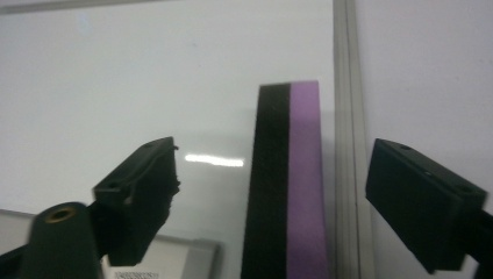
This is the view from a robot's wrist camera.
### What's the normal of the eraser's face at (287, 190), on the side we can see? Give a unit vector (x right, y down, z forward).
(-0.25, -0.49, -0.84)

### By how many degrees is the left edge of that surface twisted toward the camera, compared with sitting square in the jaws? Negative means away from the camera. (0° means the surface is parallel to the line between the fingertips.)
-15

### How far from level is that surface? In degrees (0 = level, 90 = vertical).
4°

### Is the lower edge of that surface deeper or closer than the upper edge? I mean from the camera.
closer

